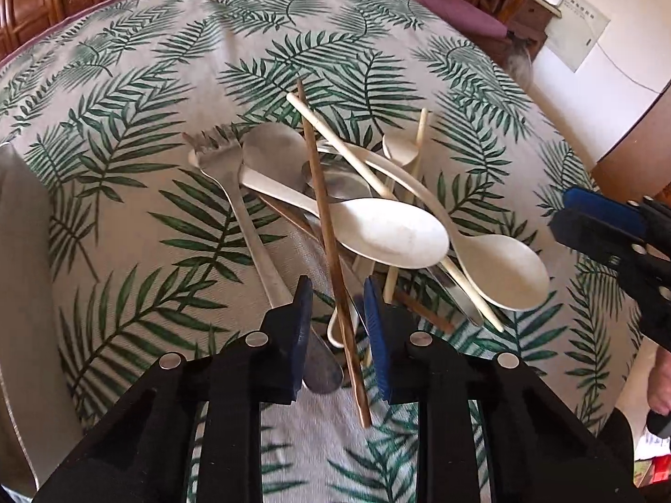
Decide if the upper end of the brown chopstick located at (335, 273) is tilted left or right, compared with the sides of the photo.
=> Left.
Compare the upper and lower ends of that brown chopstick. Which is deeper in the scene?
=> Upper.
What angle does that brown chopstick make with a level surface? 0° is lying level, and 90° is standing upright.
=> 5°.
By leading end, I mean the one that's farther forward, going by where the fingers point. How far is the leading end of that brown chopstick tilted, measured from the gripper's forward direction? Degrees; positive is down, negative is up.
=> -52
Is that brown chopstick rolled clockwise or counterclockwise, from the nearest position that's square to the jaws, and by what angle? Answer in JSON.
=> {"direction": "counterclockwise", "degrees": 14}
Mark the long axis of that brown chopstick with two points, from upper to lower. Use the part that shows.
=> (307, 116) and (367, 428)
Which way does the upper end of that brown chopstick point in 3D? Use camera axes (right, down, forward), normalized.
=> x=-0.18, y=-0.95, z=0.25
